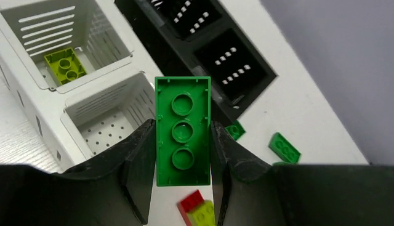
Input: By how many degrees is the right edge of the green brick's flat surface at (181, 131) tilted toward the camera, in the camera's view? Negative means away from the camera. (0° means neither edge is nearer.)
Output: -2
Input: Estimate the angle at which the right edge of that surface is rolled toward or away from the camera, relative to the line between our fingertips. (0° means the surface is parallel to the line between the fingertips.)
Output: away from the camera by 5°
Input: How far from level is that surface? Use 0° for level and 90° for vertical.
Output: 30°
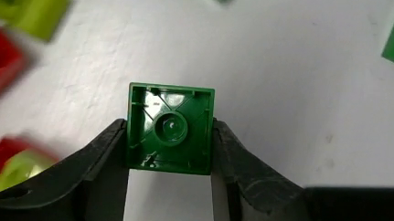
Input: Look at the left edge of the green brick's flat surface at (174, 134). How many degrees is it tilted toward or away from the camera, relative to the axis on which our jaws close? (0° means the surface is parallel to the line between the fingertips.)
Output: away from the camera by 1°
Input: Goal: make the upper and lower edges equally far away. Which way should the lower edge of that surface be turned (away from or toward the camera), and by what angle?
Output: turn it toward the camera by 5°
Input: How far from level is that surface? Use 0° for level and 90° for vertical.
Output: 5°
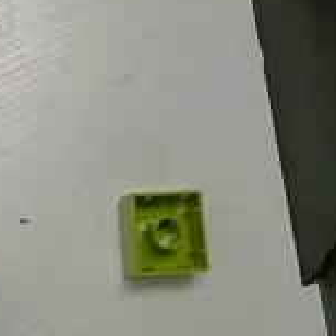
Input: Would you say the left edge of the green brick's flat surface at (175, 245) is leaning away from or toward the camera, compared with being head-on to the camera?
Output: toward the camera
